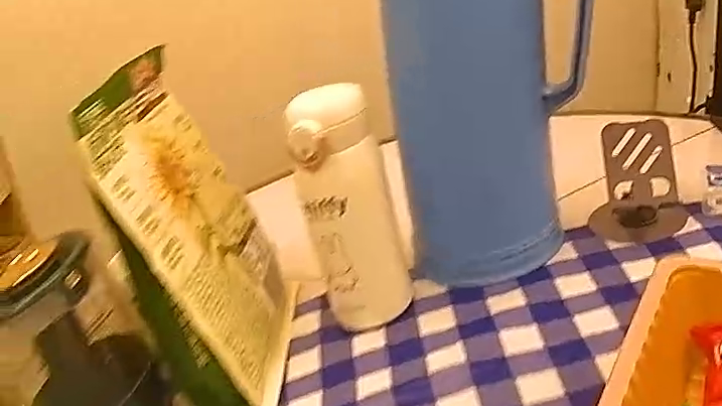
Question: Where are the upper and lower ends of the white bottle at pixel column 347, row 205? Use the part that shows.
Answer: column 321, row 86 and column 381, row 324

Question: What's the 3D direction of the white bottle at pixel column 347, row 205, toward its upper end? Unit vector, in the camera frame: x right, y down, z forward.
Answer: (-0.26, -0.88, -0.40)

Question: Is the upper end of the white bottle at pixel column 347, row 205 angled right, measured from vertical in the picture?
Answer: No.

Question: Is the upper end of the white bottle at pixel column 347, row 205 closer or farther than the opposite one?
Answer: Closer.

